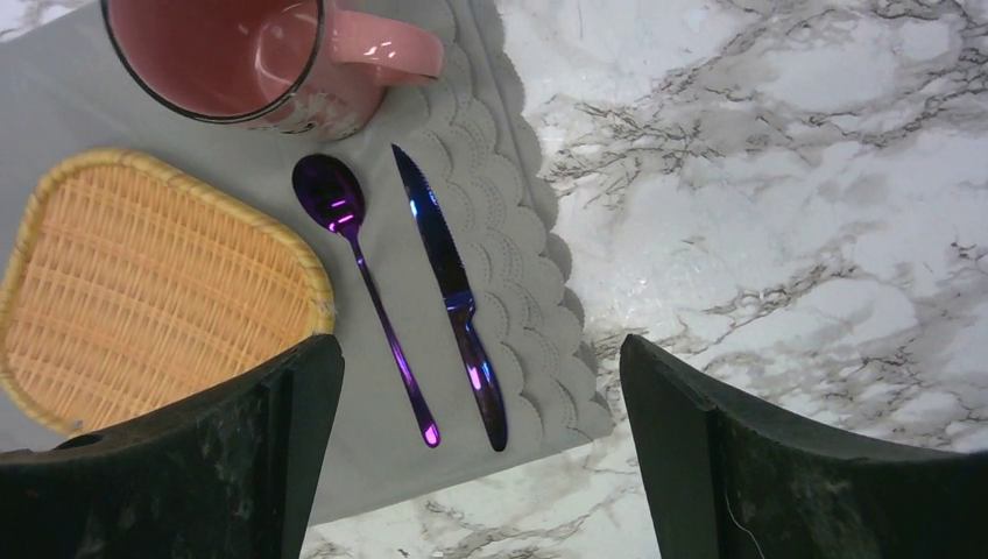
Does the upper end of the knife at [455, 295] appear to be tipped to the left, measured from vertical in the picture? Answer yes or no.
yes
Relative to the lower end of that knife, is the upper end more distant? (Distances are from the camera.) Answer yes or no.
no
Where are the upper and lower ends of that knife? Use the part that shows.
[404, 141] and [506, 449]
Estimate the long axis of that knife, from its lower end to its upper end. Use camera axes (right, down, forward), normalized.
[-0.30, -0.94, -0.17]
